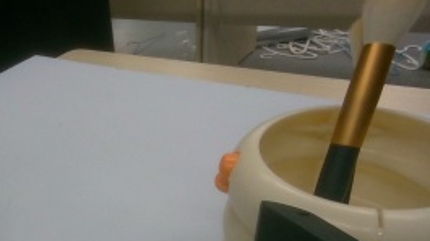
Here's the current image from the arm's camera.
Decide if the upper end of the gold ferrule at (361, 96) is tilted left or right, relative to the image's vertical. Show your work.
Ends: upper (381, 42); lower (344, 145)
Result: right
